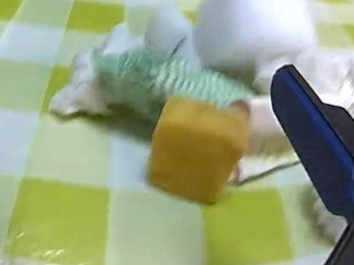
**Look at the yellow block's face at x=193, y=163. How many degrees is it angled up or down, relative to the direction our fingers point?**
down by 7°

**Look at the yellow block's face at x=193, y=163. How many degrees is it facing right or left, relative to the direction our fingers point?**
left by 24°

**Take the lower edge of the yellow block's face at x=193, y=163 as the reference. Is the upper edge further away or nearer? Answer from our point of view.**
nearer

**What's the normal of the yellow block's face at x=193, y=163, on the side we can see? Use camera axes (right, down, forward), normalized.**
(-0.28, 0.70, -0.66)

